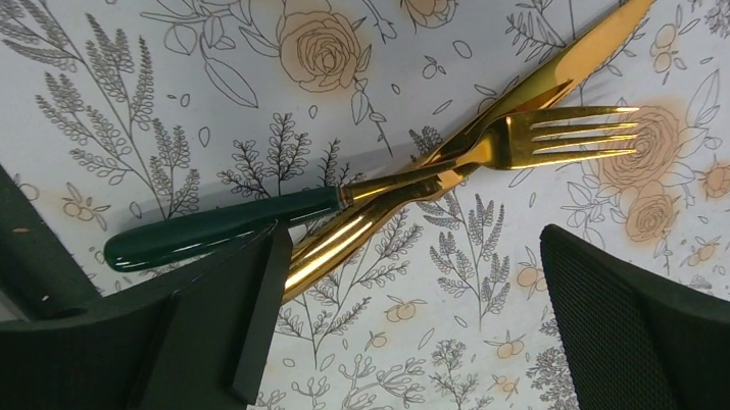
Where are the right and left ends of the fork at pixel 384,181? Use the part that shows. 637,108 and 105,261
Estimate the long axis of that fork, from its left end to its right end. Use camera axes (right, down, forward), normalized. [0.96, -0.28, 0.01]
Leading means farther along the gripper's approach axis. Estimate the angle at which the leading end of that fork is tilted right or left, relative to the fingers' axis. 72 degrees right
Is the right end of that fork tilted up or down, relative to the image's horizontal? Up
